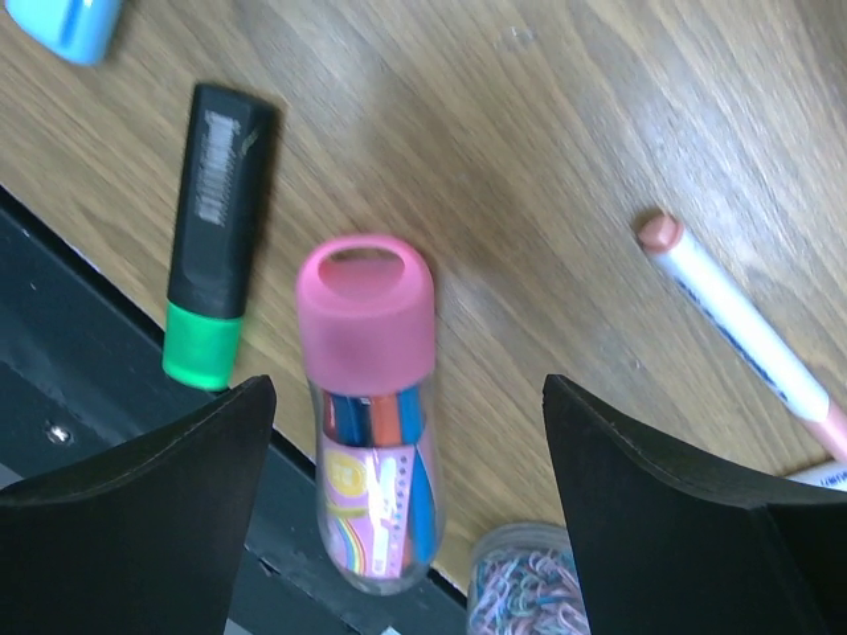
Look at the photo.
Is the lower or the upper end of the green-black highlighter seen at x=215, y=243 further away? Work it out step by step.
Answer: Ends: upper x=236, y=91; lower x=195, y=388
Axis, lower to upper (right, down, forward): [0.30, -0.84, -0.45]
Result: lower
